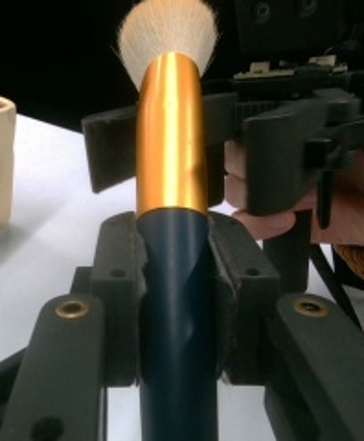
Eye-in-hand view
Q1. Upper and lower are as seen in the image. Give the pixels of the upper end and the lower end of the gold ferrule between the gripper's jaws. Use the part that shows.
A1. 167,53 and 176,215

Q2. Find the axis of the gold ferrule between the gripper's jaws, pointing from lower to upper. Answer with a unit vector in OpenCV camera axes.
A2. (-0.06, -0.95, 0.32)

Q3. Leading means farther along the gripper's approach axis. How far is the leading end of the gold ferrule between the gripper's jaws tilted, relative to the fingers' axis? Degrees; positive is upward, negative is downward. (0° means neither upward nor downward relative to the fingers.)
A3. 54

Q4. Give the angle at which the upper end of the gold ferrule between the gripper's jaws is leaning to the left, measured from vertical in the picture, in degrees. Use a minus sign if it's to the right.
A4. 3

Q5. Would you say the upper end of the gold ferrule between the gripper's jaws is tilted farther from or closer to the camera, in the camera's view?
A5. Farther from the camera

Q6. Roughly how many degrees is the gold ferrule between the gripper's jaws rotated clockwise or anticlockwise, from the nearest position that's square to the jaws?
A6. 1° anticlockwise

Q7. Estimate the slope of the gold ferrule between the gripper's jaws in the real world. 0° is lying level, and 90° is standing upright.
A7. 40°

